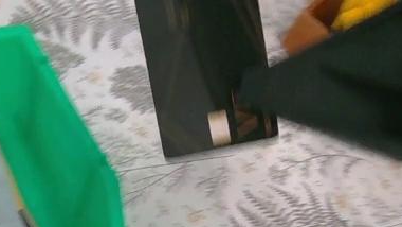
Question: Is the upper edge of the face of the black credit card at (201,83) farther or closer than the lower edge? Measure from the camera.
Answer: farther

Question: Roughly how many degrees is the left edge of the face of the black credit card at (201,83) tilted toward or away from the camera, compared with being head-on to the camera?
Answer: 5° away

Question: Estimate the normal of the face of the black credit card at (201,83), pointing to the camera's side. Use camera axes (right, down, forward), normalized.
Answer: [-0.09, -0.12, -0.99]

